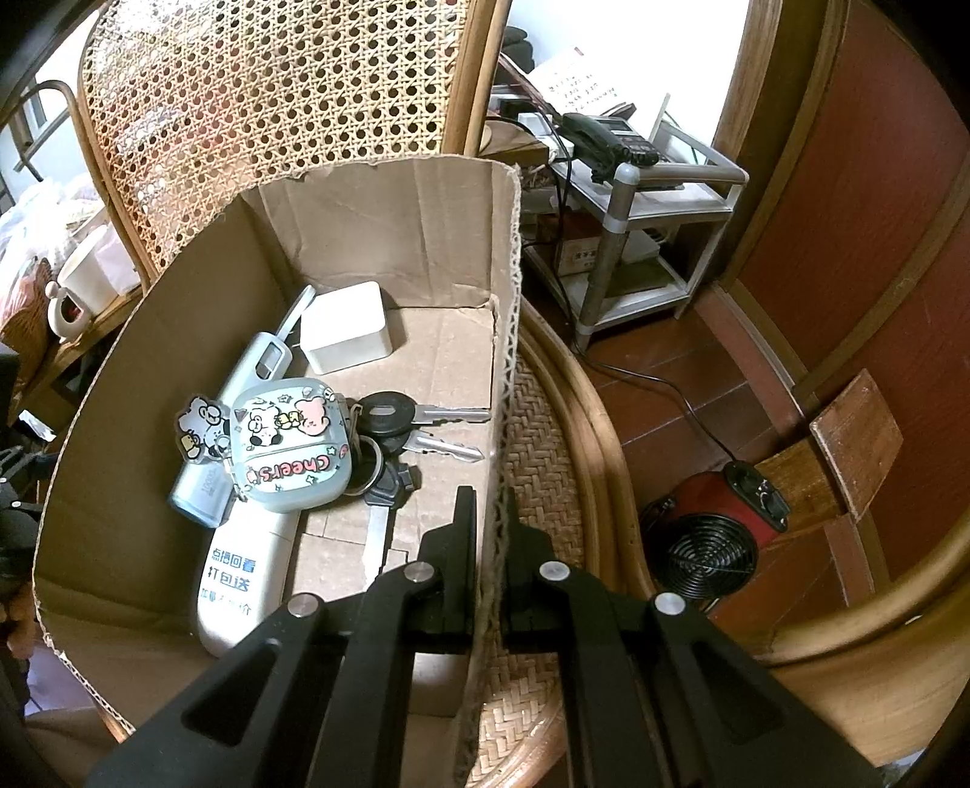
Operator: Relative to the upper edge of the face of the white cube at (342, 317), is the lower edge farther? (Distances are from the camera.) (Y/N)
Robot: N
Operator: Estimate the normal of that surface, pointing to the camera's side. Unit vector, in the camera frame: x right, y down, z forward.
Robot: (0.02, -0.52, -0.85)
